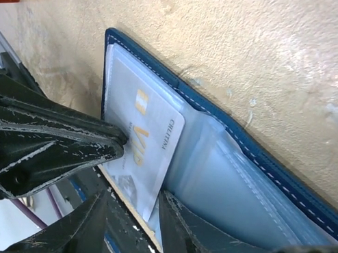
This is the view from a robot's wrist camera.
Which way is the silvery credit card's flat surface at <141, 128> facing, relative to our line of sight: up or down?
down
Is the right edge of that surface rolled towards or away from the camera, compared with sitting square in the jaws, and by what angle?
towards the camera by 54 deg
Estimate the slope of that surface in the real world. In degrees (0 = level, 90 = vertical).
4 deg
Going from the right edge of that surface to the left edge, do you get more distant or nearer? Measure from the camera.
more distant
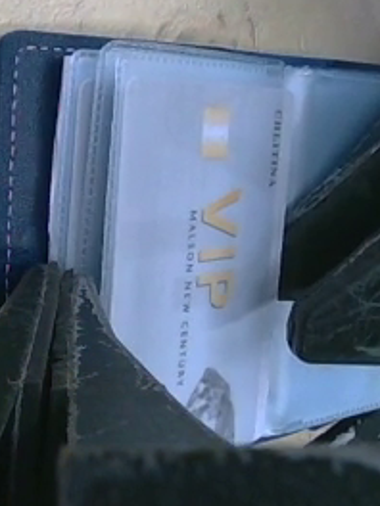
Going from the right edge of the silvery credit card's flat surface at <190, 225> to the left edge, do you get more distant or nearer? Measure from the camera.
nearer
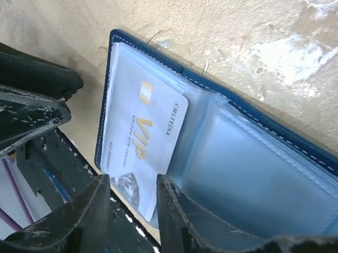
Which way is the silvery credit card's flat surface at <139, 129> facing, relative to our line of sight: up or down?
down
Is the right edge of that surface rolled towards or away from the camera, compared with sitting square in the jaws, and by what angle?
towards the camera by 52 deg
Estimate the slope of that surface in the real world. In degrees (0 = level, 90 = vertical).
3 deg
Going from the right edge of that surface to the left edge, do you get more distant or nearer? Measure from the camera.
more distant
